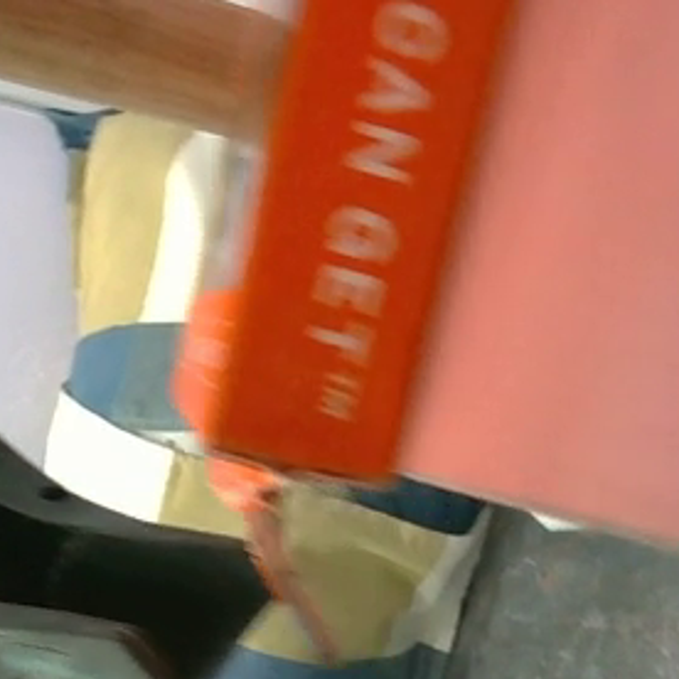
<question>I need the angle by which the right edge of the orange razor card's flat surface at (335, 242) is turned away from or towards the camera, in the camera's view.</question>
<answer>Away from the camera by 3°.</answer>
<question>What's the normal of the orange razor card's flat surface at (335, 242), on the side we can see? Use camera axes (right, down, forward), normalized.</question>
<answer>x=0.05, y=-0.07, z=-1.00</answer>
